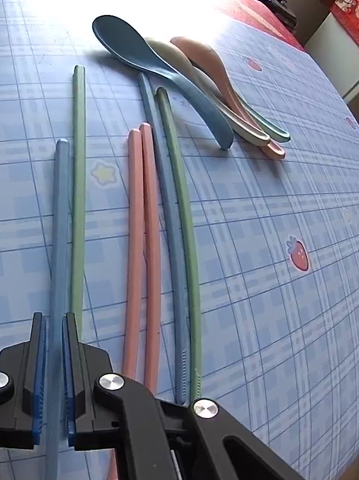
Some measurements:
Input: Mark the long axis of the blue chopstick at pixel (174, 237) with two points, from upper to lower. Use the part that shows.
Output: (142, 72) and (180, 404)
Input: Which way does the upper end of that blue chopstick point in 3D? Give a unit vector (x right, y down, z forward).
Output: [-0.11, -0.94, 0.32]
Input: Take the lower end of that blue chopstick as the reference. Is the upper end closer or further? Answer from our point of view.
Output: Further
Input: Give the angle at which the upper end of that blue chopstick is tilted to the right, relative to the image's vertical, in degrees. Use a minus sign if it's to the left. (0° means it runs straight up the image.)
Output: -7
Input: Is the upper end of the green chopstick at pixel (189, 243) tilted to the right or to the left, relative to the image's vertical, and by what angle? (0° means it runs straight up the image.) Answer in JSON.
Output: {"direction": "left", "degrees": 6}
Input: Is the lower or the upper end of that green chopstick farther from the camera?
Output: Upper
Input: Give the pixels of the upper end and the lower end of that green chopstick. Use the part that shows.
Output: (159, 87) and (194, 401)
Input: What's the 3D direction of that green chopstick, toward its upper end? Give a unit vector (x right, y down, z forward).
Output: [-0.10, -0.94, 0.32]
